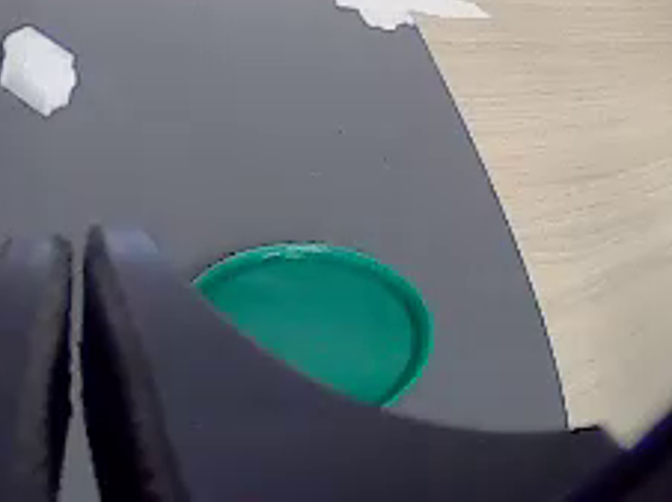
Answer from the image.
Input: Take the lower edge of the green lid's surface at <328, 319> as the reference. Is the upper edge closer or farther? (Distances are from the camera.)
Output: farther
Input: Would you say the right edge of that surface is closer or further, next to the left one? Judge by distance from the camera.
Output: further
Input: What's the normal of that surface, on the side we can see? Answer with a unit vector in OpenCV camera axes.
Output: x=0.32, y=-0.59, z=-0.74
